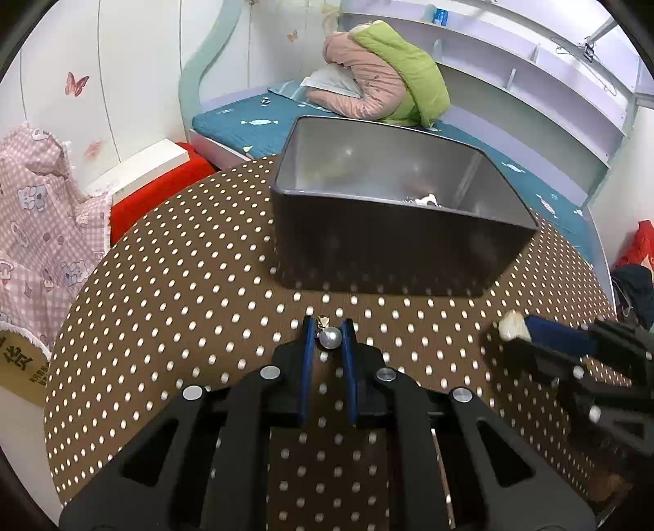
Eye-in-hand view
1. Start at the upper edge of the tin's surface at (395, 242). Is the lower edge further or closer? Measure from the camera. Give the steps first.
Normal (right, down, forward): [-0.02, 0.79, -0.62]
Result: Further.
